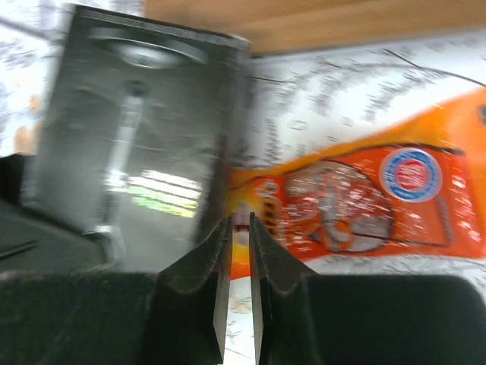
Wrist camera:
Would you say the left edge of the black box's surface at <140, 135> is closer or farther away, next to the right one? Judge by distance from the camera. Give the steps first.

Normal (right, down, forward): (-0.07, -0.02, -1.00)
Result: Farther away.

